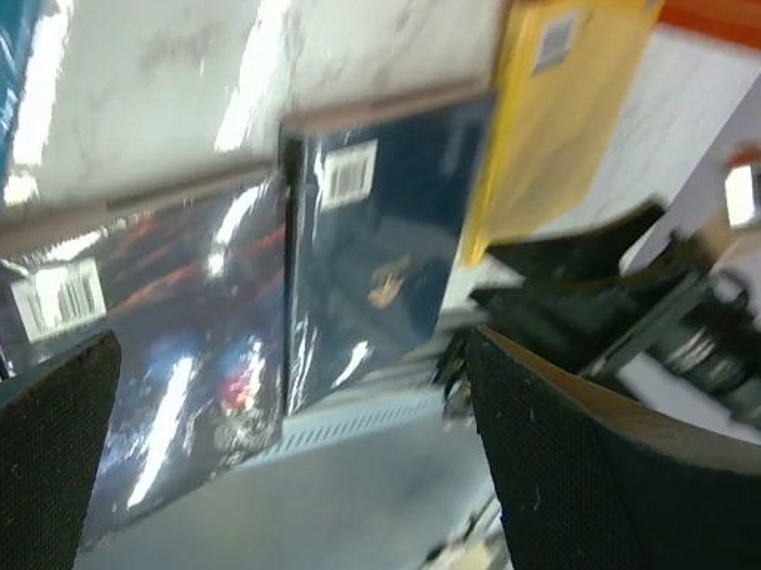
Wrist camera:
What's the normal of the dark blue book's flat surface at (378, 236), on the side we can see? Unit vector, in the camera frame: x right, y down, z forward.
(0.66, 0.53, -0.53)
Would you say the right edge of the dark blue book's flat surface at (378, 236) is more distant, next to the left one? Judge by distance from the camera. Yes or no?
Yes
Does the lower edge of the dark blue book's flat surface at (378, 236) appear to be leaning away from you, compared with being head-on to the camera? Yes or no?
Yes
